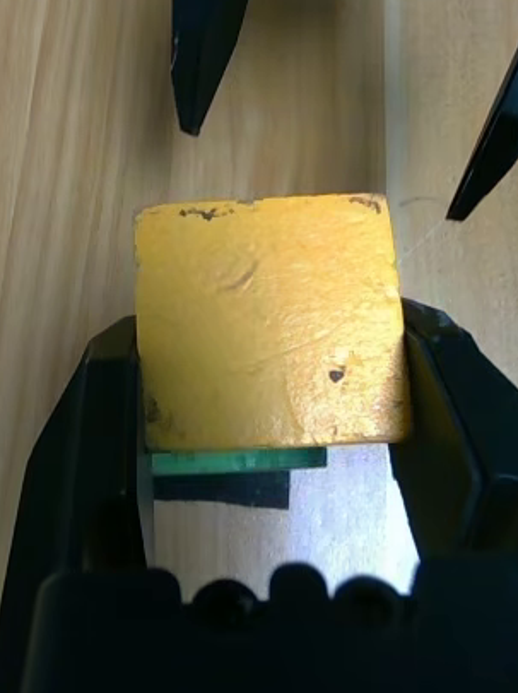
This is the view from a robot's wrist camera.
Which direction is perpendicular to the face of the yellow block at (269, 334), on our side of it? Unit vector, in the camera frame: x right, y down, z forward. (0.02, -0.20, -0.98)
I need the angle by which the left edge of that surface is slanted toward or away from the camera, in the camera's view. 2° toward
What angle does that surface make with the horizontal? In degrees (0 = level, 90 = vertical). 3°
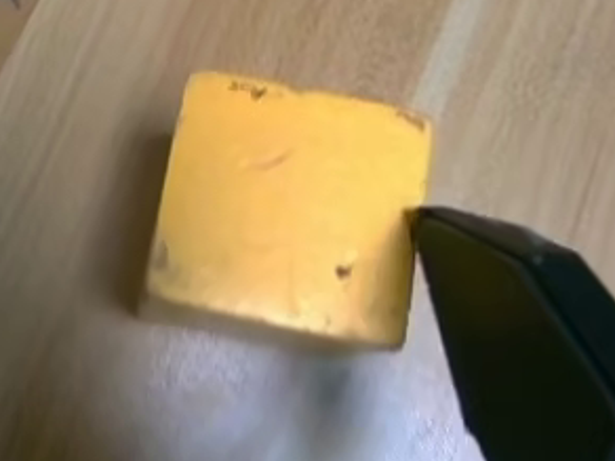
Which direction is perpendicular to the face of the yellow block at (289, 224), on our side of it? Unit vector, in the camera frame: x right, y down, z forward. (0.24, -0.20, -0.95)
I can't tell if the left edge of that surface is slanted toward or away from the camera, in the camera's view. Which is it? toward
